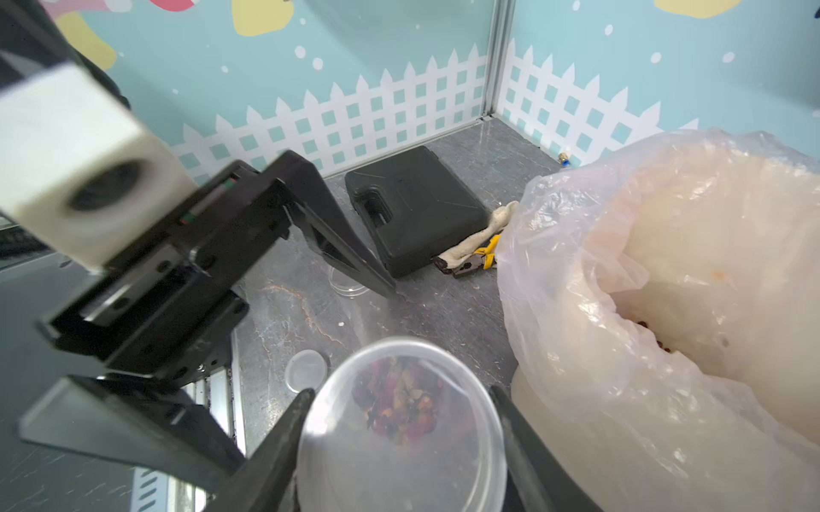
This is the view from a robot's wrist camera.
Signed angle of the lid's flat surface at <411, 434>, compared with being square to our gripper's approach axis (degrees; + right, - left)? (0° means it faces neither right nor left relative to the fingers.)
2
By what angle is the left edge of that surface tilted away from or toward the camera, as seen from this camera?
3° toward.
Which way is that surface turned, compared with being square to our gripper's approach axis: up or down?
Up.
